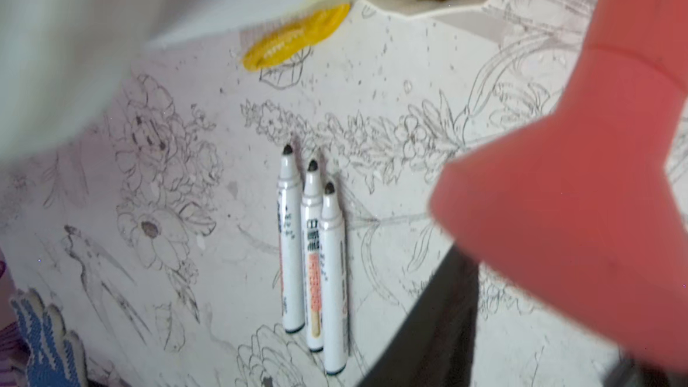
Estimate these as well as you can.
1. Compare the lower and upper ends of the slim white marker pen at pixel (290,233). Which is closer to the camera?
Upper
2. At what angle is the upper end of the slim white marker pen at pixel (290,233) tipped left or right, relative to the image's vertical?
2° left
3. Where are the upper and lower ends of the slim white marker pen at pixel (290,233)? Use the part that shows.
(287,145) and (293,333)
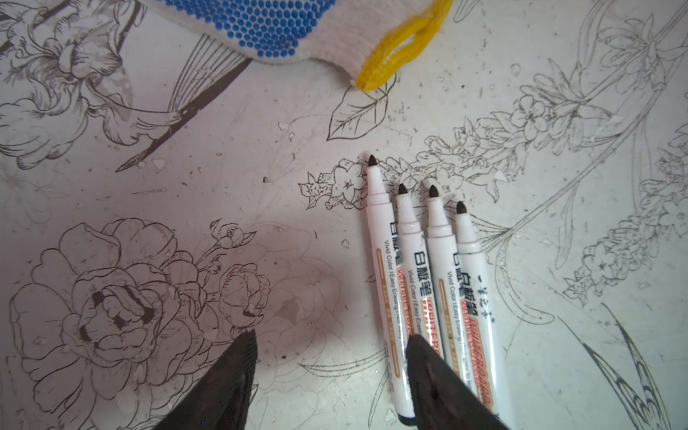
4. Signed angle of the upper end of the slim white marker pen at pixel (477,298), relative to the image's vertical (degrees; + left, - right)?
8
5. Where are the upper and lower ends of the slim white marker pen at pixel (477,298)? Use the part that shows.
(462,201) and (495,424)
